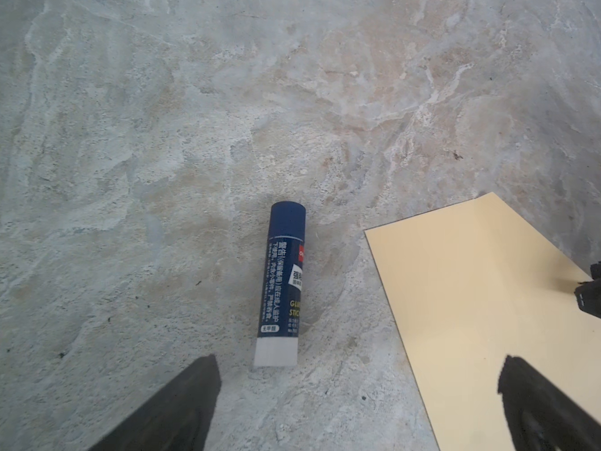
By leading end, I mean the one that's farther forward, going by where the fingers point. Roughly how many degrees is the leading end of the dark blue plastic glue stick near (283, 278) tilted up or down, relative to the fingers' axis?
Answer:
up by 38 deg
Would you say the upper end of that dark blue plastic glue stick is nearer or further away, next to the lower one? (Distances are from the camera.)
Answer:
further away
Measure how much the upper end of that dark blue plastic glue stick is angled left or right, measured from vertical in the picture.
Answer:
right by 5 deg
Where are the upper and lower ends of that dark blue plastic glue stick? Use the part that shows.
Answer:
(289, 201) and (275, 366)
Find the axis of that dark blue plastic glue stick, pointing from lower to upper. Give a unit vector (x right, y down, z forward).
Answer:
(0.06, -0.93, 0.35)
